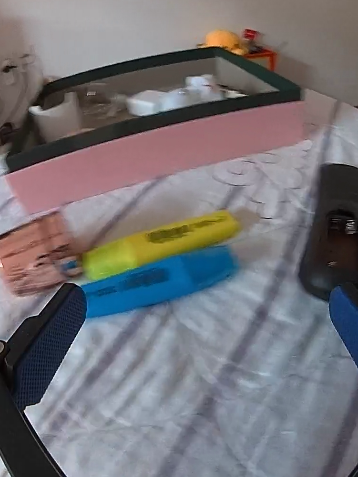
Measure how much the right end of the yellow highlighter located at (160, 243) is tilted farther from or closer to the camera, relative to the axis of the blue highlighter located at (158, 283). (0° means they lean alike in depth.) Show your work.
Ends: right (238, 218); left (81, 268)
Axis, left to right (right, down, forward): x=0.93, y=-0.30, z=0.20
Other ends: right (235, 257); left (81, 305)
Other axis, left to right: x=0.95, y=-0.31, z=0.05
Result: farther by 9 degrees
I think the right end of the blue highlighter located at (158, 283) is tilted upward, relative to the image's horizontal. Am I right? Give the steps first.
Ends: right (235, 257); left (81, 305)
Result: yep
